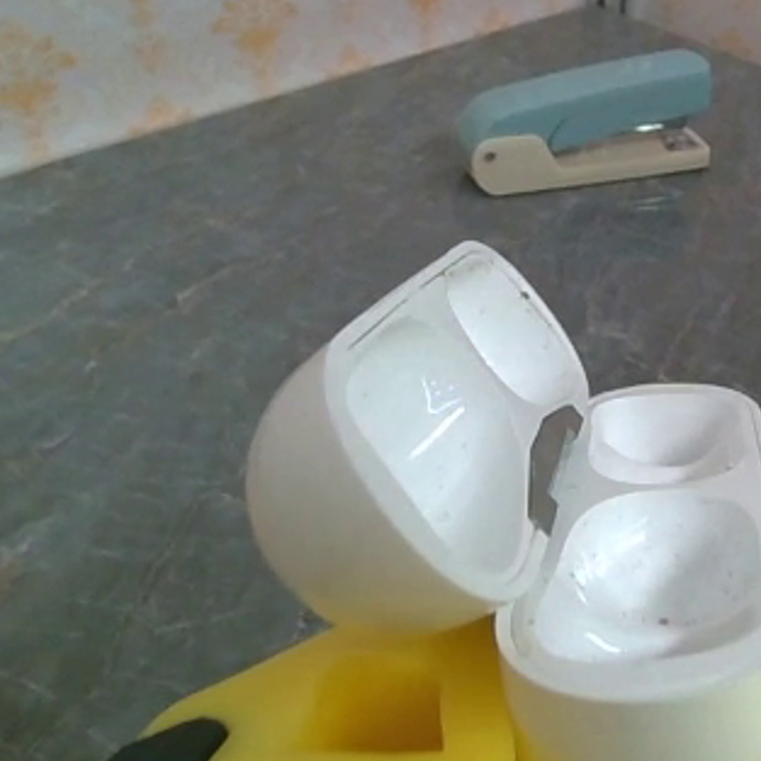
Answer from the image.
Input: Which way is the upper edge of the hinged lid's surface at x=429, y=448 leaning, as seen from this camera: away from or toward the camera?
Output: away
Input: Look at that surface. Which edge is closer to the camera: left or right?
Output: left
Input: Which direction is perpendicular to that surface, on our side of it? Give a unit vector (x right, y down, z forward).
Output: x=0.69, y=-0.58, z=-0.43
